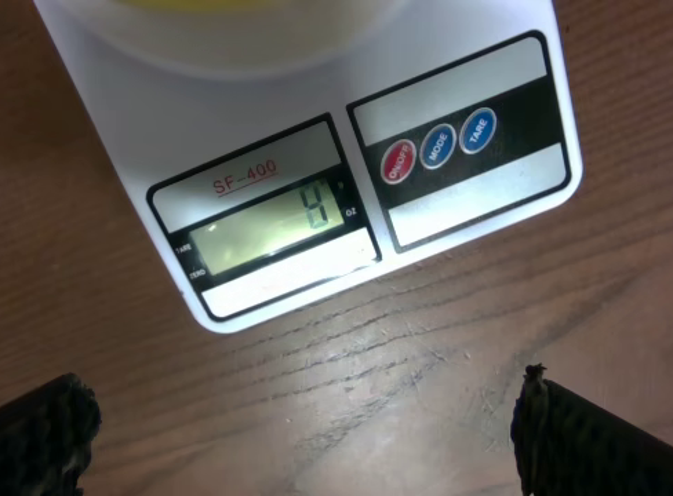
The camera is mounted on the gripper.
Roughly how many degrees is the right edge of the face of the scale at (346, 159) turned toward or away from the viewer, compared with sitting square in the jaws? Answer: Away from the viewer by 4 deg.
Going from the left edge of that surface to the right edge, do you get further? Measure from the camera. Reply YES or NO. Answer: YES
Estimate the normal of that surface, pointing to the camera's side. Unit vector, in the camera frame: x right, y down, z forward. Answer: x=0.12, y=0.31, z=-0.94
